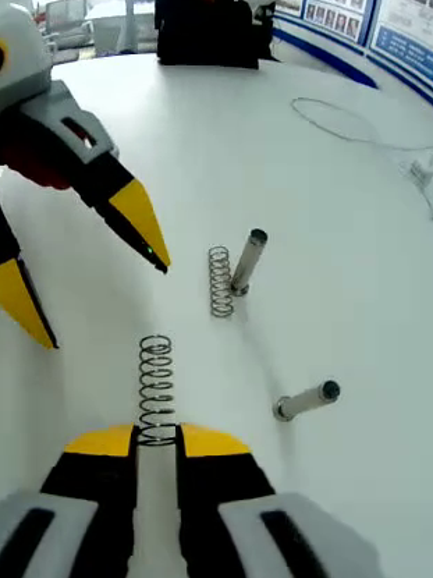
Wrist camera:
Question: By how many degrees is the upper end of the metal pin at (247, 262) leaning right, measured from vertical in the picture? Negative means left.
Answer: 22

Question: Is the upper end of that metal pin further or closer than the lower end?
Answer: Closer.

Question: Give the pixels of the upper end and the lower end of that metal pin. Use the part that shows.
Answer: (261, 229) and (234, 295)

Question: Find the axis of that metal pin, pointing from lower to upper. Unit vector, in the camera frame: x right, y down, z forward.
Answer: (0.17, -0.51, -0.84)

